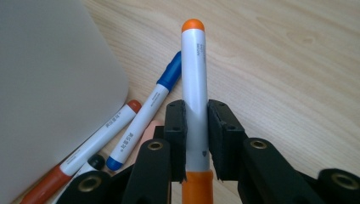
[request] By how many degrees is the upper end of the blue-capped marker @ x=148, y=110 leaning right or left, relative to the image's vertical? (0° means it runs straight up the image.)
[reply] 33 deg right
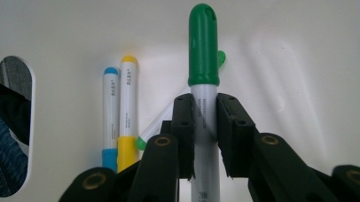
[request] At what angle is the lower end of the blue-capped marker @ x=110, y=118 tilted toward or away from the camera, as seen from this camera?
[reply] 8 deg toward the camera
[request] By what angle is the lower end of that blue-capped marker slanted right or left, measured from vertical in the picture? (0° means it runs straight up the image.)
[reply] 1 deg left
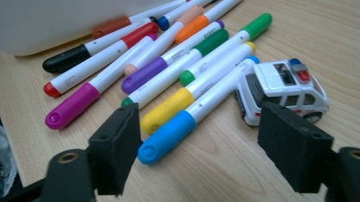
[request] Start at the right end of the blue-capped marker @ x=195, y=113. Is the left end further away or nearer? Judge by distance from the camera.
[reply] nearer
